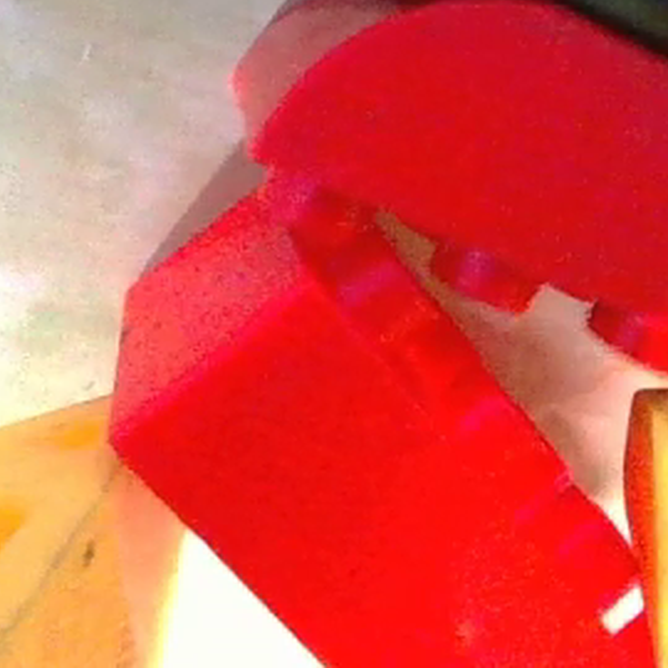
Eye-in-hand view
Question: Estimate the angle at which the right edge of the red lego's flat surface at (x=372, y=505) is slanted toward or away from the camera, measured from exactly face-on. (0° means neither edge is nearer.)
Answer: Away by 2 degrees.

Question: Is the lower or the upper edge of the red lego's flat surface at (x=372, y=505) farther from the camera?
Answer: Lower.

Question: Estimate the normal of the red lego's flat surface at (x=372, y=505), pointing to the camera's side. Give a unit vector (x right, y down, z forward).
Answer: x=0.00, y=0.44, z=-0.90

